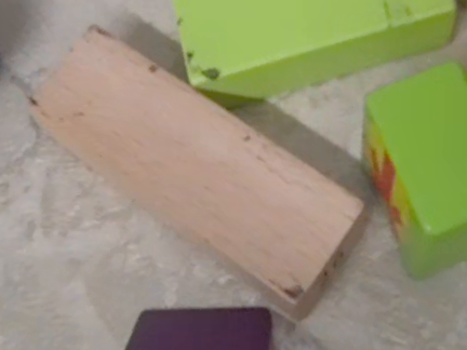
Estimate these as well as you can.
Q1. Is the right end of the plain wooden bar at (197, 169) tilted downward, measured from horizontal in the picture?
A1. Yes

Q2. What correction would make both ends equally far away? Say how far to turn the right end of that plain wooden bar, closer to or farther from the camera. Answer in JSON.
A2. {"turn": "farther", "degrees": 23}

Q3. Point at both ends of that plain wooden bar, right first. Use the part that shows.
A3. (337, 267) and (52, 67)

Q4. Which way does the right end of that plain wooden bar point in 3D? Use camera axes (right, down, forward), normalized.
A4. [0.79, 0.51, -0.33]

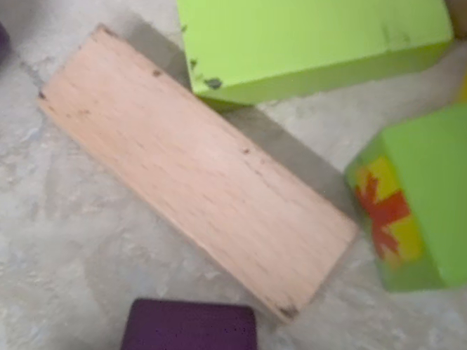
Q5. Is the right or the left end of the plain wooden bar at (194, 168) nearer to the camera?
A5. Right

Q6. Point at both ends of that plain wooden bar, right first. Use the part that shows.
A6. (325, 280) and (64, 58)

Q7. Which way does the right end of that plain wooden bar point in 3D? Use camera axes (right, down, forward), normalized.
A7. [0.78, 0.61, -0.14]

